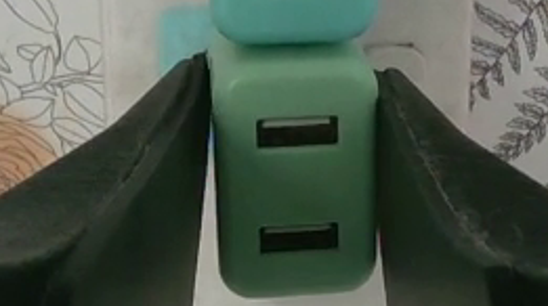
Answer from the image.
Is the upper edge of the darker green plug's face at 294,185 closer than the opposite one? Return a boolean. true
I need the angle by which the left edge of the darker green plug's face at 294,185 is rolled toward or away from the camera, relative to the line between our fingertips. 7 degrees toward the camera
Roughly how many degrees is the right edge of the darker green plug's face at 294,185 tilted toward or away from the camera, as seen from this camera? 7 degrees away from the camera
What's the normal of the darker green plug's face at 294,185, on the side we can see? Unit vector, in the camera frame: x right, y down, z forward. (0.08, 0.37, -0.93)
